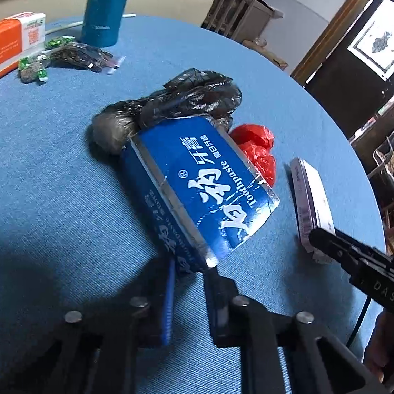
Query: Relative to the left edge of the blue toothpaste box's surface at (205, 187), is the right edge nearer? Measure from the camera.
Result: nope
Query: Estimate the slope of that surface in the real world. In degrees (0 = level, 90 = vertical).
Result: 16 deg
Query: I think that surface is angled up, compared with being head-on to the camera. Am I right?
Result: yep
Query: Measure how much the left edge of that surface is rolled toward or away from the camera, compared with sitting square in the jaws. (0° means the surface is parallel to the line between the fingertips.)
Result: toward by 5 deg
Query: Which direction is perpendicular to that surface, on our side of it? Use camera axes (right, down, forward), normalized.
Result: [0.15, -0.39, -0.91]
